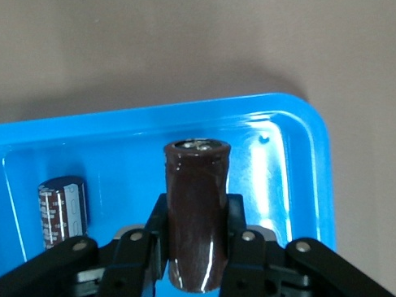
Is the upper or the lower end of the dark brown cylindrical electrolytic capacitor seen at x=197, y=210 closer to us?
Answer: upper
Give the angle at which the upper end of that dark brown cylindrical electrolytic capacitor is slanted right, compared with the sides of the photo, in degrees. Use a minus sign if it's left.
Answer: -1
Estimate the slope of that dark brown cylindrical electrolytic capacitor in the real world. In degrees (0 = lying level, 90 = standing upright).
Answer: 7 deg
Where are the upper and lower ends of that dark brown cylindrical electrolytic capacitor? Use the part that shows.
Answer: x=196, y=138 and x=198, y=292
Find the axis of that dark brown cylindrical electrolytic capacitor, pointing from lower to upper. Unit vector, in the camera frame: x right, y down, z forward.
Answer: [-0.02, -0.99, -0.15]
